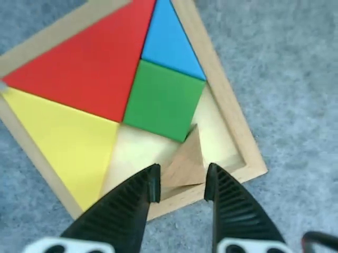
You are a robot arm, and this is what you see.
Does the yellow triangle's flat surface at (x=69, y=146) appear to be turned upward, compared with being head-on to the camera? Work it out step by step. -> Normal (right, down, forward): x=-0.08, y=0.30, z=-0.95
Result: no
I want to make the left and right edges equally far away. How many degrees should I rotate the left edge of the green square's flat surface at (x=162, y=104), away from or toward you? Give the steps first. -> Normal (right, down, forward): x=-0.06, y=0.29, z=-0.95
Result: turn it 5 degrees toward me
